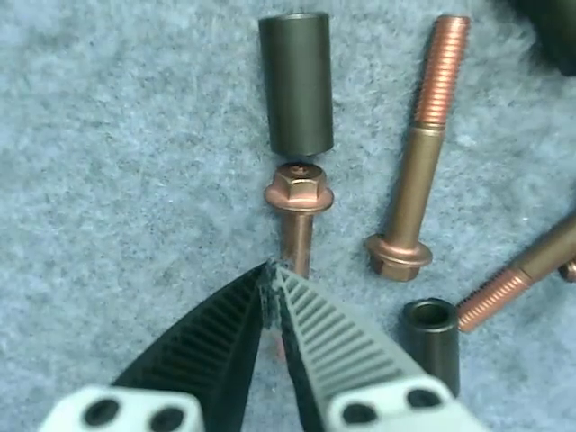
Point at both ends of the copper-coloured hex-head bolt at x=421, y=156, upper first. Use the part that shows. x=456, y=15 and x=391, y=279
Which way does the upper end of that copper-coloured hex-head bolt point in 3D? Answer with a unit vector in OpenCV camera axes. x=0.14, y=-0.94, z=-0.31
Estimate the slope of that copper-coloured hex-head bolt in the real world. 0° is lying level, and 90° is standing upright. 5 degrees
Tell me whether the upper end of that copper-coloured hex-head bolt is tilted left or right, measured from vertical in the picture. Right
